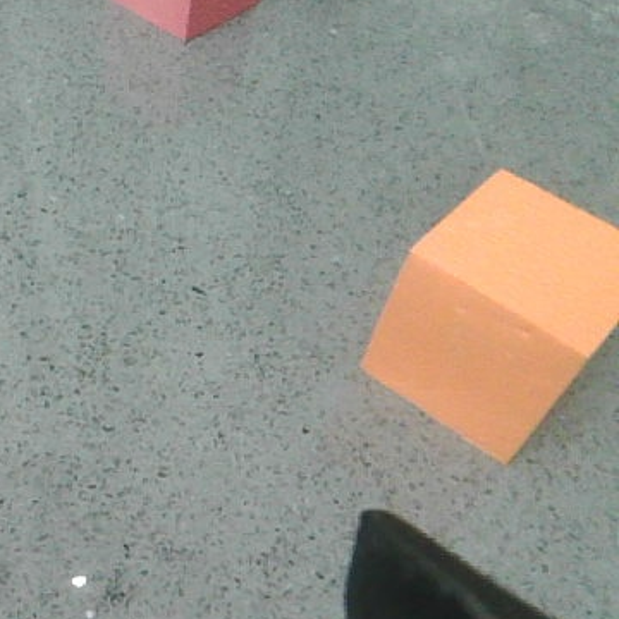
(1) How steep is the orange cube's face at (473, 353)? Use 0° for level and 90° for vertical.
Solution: 90 degrees
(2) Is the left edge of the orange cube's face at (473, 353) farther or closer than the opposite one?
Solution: Farther
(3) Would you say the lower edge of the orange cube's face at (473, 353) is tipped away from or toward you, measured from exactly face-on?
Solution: Away from me
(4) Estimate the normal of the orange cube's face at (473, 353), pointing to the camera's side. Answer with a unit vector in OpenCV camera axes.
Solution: [-0.58, 0.51, -0.64]
